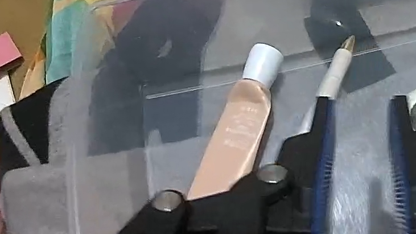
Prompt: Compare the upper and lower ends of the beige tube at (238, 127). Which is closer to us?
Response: lower

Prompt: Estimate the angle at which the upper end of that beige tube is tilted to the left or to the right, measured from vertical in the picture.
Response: 21 deg right

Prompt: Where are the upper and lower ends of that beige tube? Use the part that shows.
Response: (272, 46) and (209, 208)

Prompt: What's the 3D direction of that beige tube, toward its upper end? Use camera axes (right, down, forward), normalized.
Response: x=0.41, y=-0.90, z=0.17

